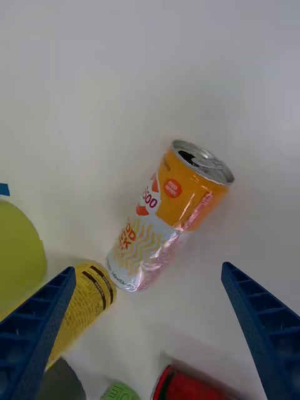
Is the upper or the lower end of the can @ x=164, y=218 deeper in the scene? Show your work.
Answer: Ends: upper x=210, y=153; lower x=116, y=285
Axis, lower to upper (right, down, forward): (0.47, -0.74, -0.48)
Result: lower
